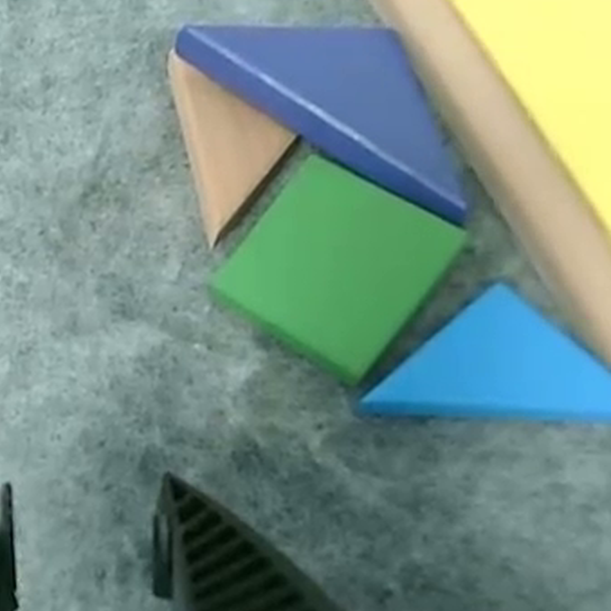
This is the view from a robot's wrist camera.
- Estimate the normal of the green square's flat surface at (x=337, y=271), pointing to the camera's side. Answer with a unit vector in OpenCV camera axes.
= (0.06, -0.33, -0.94)
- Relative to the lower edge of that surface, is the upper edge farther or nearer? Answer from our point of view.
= farther
